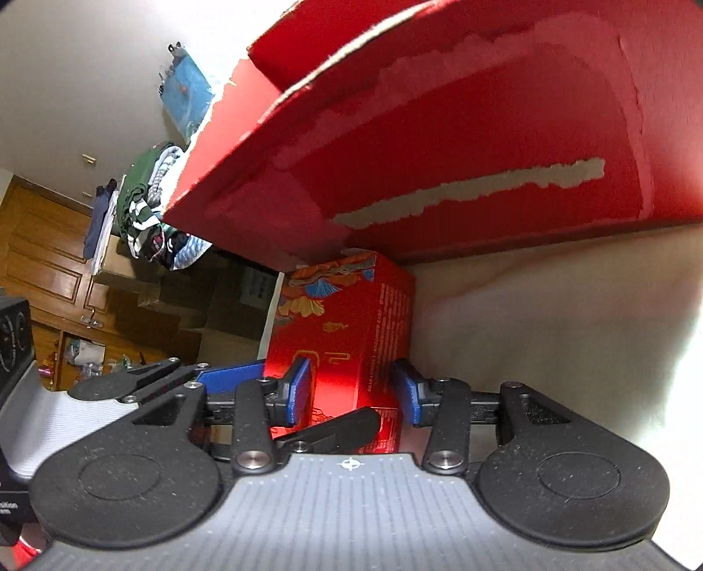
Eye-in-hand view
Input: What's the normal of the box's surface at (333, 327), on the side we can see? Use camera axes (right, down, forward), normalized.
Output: x=-0.62, y=-0.33, z=-0.71
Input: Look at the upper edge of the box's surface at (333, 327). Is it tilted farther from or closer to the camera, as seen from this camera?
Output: farther
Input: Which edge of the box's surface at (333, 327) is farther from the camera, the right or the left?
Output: left
